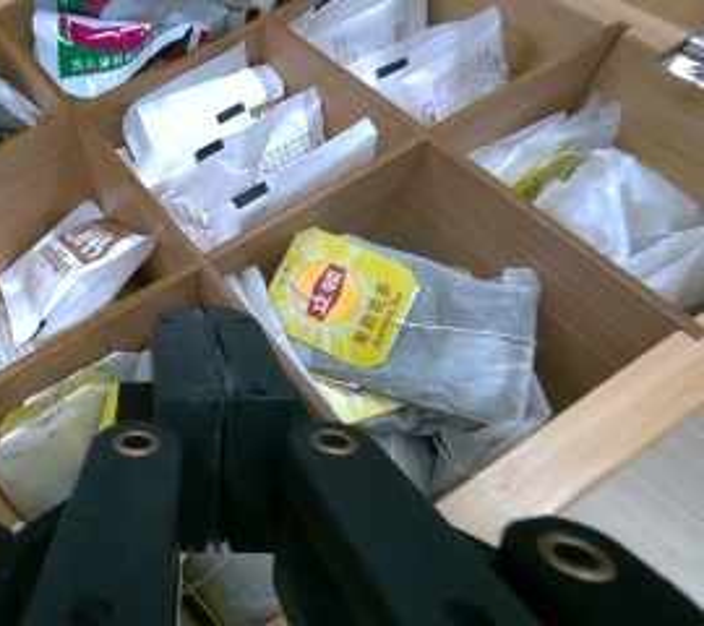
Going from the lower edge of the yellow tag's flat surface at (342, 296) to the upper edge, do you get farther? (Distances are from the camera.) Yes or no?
yes
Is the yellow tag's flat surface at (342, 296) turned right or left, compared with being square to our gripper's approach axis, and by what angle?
left by 9°
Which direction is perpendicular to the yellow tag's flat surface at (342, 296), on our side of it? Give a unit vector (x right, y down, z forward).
x=0.20, y=-0.22, z=-0.96
